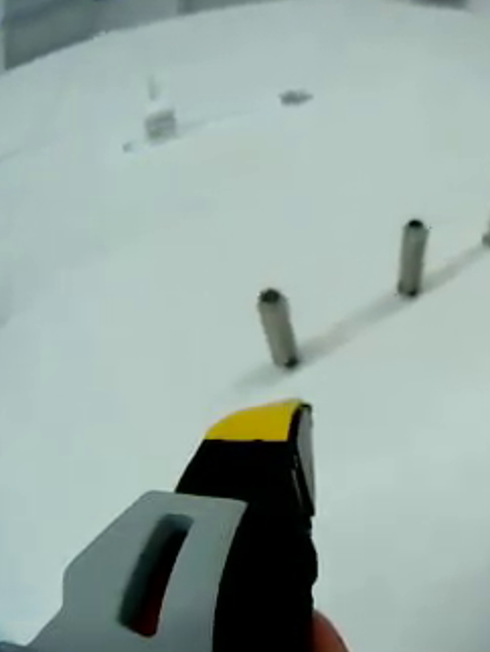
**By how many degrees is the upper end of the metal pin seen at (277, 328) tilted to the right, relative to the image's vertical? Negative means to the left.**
-14

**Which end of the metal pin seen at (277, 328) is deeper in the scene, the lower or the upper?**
the lower end

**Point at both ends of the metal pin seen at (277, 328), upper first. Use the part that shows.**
(268, 288) and (288, 368)

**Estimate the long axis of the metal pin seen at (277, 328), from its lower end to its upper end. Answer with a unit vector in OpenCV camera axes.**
(-0.19, -0.61, -0.77)

